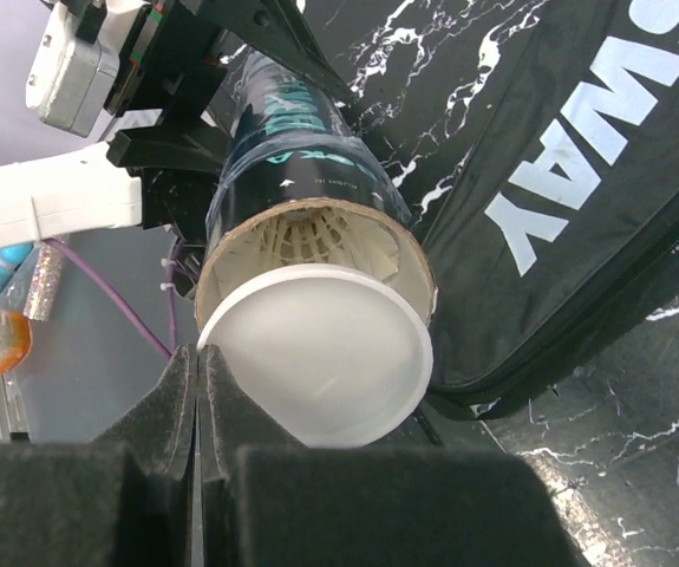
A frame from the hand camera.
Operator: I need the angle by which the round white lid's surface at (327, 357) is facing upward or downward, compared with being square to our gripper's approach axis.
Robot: 27 degrees up
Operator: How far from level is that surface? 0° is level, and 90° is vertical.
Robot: 50 degrees
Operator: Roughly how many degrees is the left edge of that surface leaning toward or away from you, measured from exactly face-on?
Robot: 8 degrees toward
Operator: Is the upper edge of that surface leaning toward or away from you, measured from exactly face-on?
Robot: Toward
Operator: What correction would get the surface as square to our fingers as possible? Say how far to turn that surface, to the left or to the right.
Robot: Turn it 6 degrees right
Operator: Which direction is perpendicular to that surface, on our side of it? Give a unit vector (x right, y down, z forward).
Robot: x=0.14, y=0.37, z=-0.92
